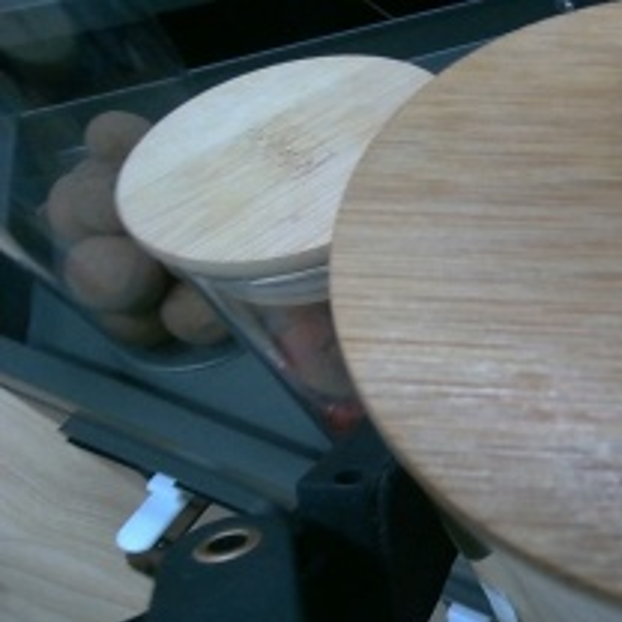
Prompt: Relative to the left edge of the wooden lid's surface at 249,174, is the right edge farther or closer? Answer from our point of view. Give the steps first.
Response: Normal (right, down, forward): [-0.38, -0.64, -0.66]
Result: Closer.

